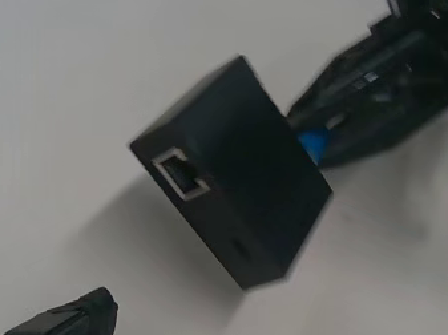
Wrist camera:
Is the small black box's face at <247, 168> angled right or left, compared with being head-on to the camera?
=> Right.
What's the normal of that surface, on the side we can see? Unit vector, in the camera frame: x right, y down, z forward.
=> (0.61, -0.30, -0.73)
